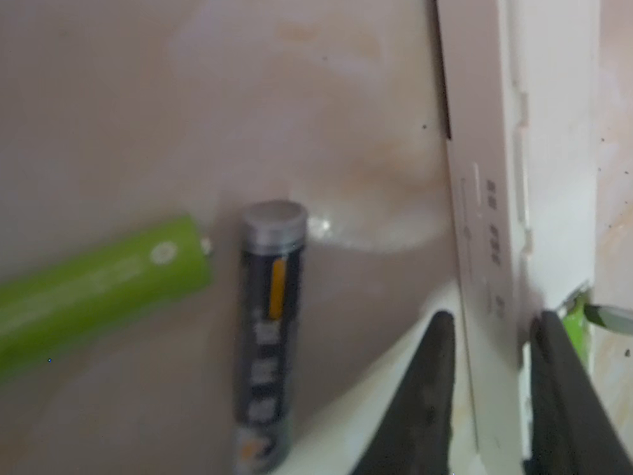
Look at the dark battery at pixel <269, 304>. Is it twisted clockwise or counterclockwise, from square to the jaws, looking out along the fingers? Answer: Clockwise
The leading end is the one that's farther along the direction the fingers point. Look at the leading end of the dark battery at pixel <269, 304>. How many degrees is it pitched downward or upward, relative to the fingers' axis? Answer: 71 degrees upward
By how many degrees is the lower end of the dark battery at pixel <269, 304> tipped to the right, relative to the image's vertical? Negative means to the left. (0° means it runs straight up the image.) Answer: -4
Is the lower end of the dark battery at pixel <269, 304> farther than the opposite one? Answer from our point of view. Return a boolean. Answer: True
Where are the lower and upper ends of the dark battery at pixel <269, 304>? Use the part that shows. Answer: <260, 427> and <277, 200>
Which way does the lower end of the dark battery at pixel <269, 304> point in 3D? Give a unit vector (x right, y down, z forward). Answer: [-0.03, 0.90, 0.44]
